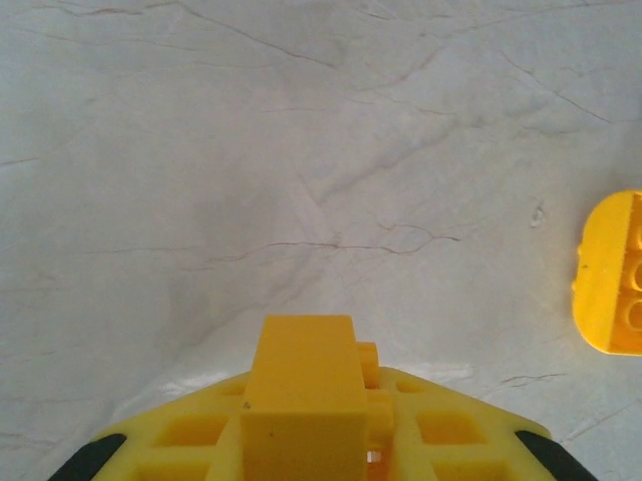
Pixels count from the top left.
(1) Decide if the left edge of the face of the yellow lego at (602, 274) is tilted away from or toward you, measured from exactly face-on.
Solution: away
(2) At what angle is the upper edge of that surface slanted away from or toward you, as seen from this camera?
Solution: 5° away
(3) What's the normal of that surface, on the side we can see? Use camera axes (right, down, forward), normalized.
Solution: (-0.98, -0.10, -0.17)
